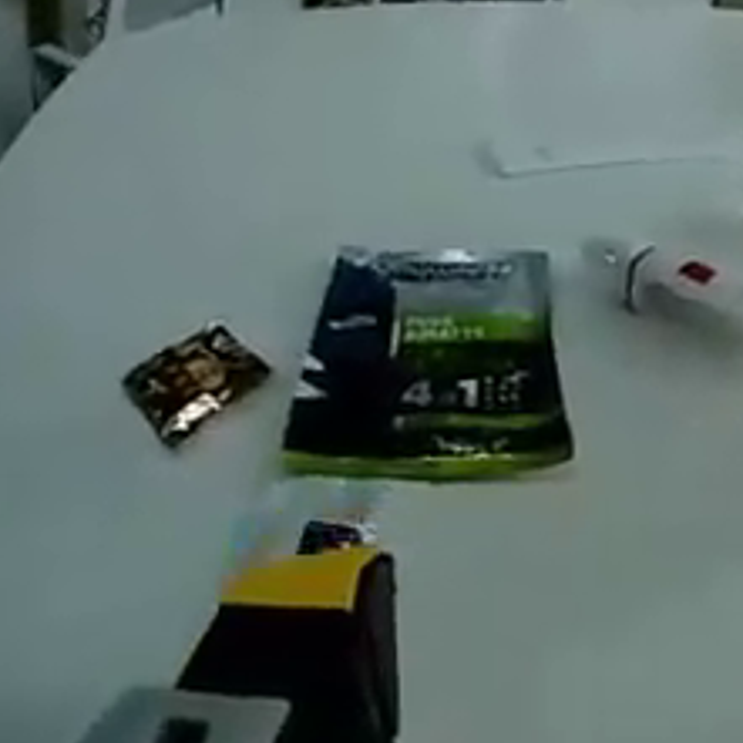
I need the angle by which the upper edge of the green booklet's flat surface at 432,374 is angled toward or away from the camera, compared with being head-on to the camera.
Away from the camera by 50 deg
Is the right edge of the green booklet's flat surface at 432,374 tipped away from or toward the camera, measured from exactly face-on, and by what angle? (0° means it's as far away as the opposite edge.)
Toward the camera by 8 deg
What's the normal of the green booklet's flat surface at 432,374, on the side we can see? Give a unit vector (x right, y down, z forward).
(-0.14, -0.77, -0.63)
